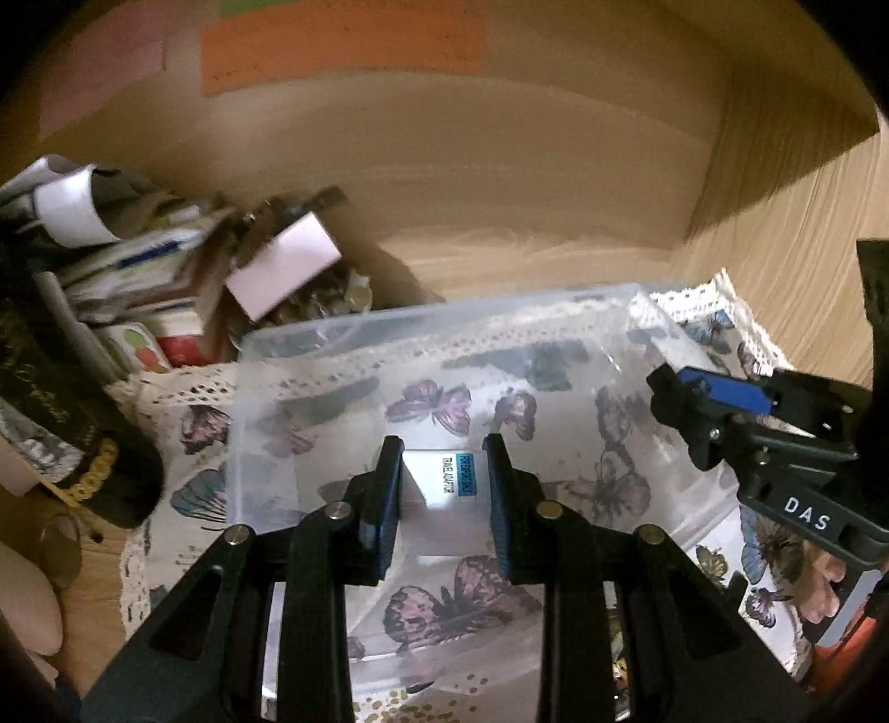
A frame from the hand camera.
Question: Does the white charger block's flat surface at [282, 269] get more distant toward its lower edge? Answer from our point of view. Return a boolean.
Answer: true

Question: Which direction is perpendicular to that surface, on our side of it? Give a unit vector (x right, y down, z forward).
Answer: [0.35, 0.46, -0.82]

